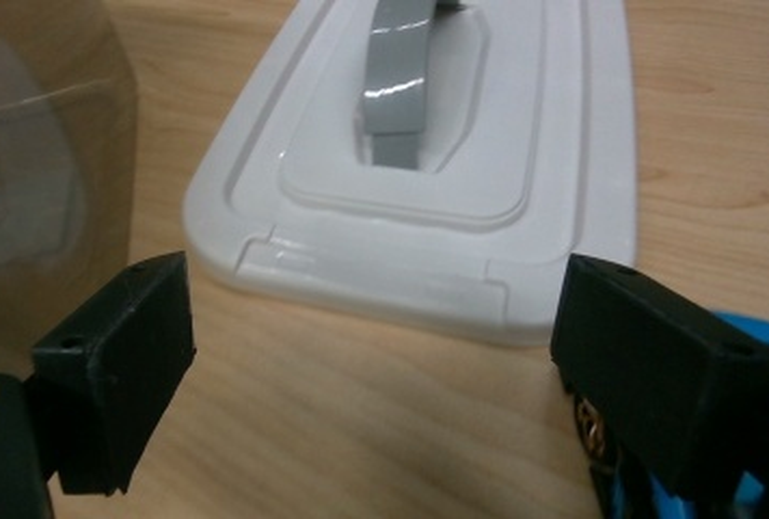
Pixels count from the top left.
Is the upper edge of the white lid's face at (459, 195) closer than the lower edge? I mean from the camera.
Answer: No
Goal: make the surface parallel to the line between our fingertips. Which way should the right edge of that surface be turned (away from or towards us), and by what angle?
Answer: Turn it away from us by 8 degrees
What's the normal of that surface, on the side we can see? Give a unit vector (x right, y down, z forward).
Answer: x=-0.03, y=-0.58, z=-0.81
